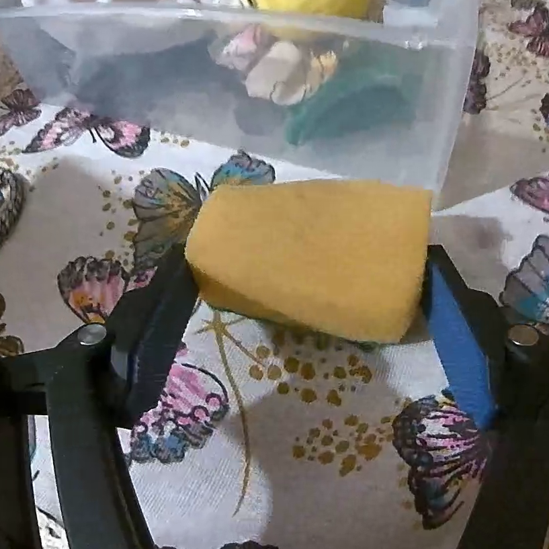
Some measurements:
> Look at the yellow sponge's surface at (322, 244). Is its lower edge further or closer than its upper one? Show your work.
Normal (right, down, forward): [-0.13, -0.35, -0.93]
Result: closer
